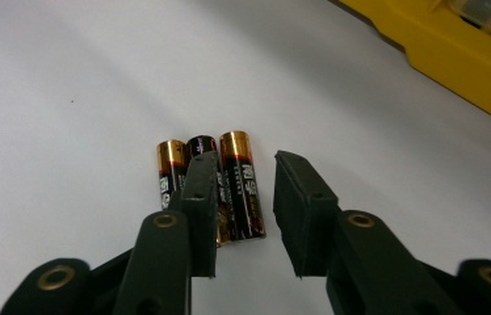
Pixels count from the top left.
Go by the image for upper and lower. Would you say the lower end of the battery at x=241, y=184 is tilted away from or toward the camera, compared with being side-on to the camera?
Toward the camera
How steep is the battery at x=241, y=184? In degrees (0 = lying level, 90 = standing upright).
2°
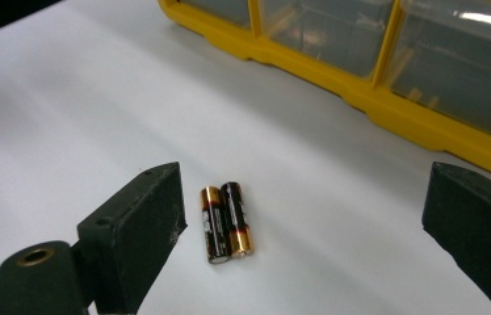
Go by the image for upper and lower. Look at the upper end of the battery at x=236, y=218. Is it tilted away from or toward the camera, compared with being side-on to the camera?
Away from the camera
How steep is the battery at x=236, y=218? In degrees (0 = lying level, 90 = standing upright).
3°
